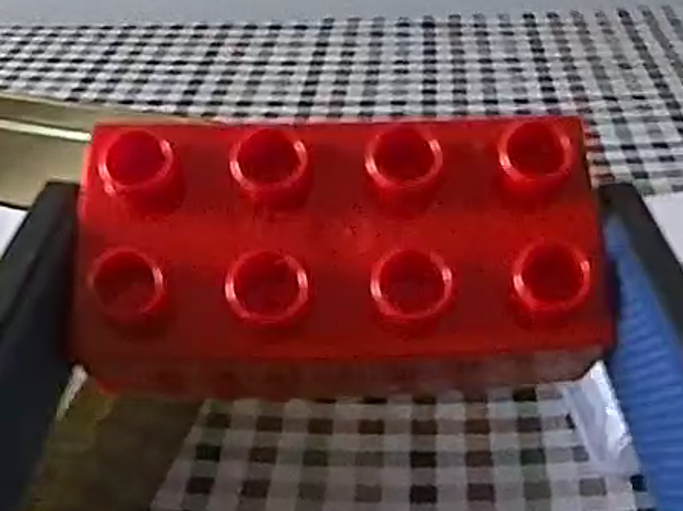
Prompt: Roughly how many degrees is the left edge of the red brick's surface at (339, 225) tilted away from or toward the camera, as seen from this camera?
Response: 2 degrees toward.

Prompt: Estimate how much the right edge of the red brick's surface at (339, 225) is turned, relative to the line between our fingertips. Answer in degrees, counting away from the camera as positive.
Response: 1

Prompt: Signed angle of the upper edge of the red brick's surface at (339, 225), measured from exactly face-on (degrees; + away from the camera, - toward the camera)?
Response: 19

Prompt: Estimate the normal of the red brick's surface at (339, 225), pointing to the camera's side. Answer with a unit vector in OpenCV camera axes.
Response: (0.03, -0.30, -0.95)

